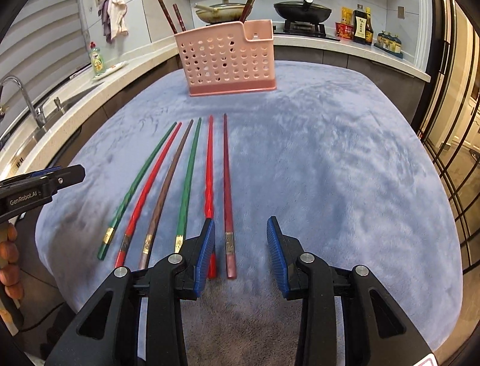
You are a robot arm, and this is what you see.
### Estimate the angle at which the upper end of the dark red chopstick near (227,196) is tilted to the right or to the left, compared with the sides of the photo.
to the left by 2°

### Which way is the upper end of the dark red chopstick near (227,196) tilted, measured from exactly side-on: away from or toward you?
away from me

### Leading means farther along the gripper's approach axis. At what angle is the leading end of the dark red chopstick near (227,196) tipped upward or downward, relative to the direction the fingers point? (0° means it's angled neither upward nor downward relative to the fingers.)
upward by 33°

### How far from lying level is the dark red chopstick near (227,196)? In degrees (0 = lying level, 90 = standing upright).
1°

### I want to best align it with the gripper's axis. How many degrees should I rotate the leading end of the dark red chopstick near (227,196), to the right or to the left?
turn it to the right by 5°

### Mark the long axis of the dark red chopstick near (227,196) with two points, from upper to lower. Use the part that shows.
(225,113) and (232,279)

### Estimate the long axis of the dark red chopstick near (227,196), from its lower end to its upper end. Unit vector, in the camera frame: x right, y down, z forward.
x=-0.07, y=-0.76, z=0.65

